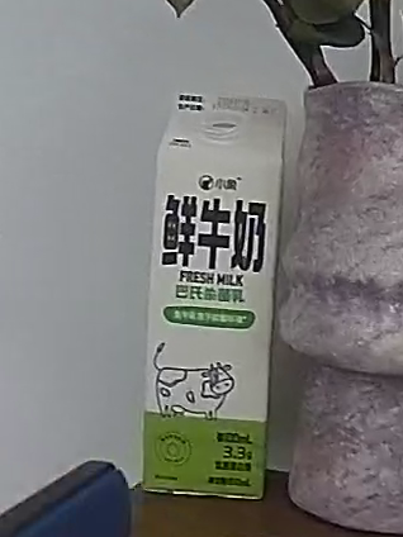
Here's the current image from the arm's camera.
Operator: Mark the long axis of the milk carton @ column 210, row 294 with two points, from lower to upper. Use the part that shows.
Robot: column 199, row 493 and column 228, row 95
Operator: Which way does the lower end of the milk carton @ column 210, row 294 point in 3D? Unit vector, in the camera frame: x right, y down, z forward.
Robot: (-0.08, 0.99, 0.08)
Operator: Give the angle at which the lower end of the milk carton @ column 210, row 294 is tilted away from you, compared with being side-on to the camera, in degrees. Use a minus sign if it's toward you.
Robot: 7
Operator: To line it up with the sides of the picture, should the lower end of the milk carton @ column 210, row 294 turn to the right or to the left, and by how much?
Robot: turn it right by 4 degrees
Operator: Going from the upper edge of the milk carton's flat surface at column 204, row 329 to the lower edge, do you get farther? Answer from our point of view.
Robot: yep
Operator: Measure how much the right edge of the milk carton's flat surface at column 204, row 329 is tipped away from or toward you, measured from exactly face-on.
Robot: toward by 6 degrees
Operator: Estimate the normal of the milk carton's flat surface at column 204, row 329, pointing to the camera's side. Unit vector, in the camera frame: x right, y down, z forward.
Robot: (-0.11, 0.08, -0.99)
